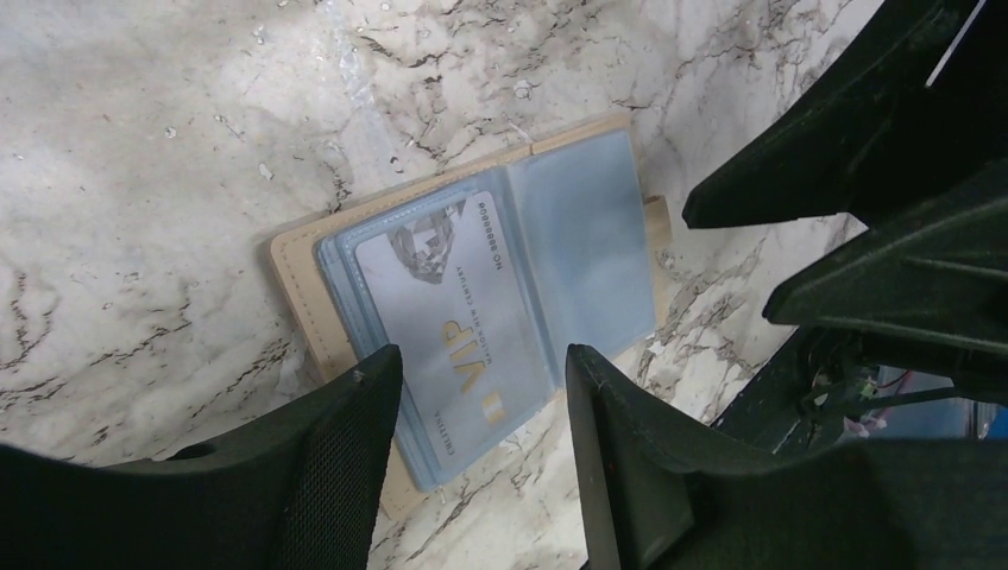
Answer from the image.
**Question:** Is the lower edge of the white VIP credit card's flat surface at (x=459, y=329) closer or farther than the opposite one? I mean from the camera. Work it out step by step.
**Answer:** Normal (right, down, forward): [0.62, 0.10, -0.78]
Result: farther

